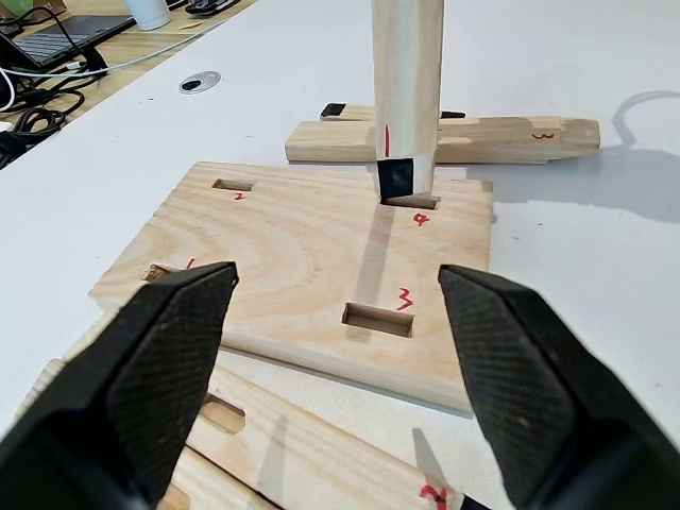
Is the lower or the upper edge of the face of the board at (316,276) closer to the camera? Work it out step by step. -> Normal (right, down, forward): x=-0.14, y=-0.60, z=-0.79
Result: The lower edge
